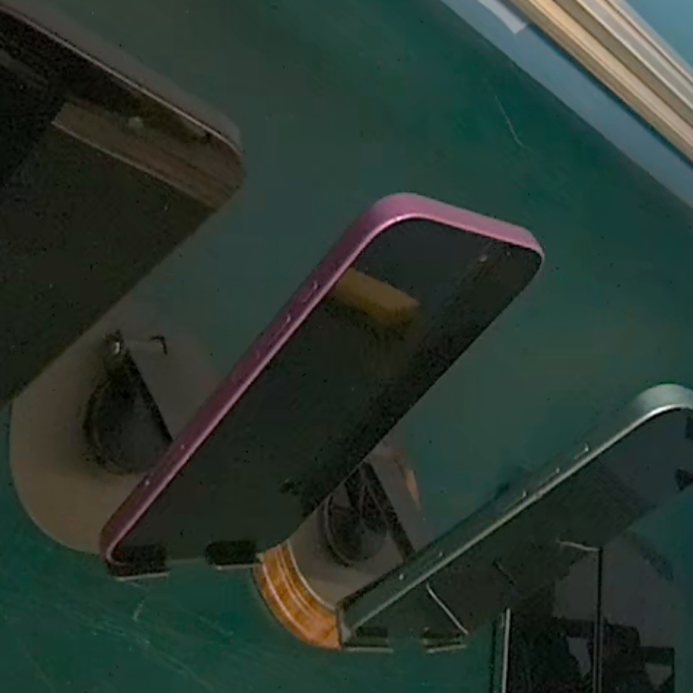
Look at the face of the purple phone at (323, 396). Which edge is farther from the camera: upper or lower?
lower

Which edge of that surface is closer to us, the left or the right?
left

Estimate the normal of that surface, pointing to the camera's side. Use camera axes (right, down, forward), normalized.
x=0.38, y=0.78, z=-0.50

